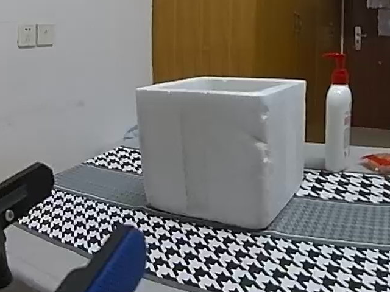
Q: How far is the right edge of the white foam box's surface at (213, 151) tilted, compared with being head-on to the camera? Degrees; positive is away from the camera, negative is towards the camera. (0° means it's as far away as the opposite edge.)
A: -29
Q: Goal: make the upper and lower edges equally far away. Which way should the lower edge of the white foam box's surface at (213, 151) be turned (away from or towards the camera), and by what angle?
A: Turn it towards the camera by 18 degrees
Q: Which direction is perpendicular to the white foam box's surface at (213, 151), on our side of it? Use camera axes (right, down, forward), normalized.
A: [-0.51, 0.26, -0.82]
